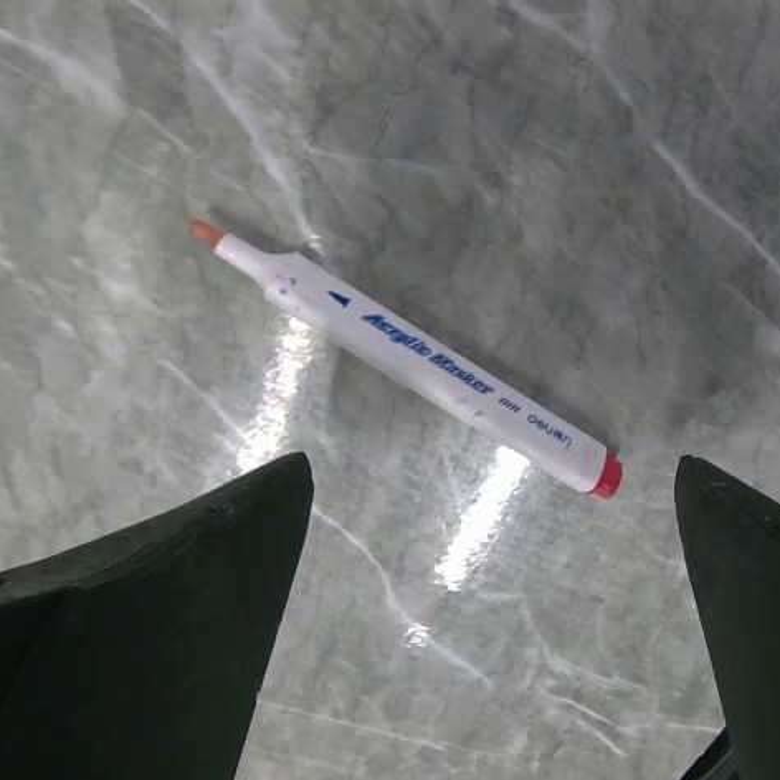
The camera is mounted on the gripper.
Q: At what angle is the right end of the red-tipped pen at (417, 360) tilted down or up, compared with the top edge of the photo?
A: 32 degrees down
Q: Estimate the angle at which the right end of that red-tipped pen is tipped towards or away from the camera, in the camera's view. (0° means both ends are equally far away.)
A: 4 degrees away
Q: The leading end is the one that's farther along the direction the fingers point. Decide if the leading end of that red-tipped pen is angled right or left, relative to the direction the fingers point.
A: left
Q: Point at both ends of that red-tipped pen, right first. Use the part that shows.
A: (620, 486) and (193, 220)
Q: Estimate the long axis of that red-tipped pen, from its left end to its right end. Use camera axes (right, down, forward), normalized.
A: x=0.85, y=0.52, z=0.05
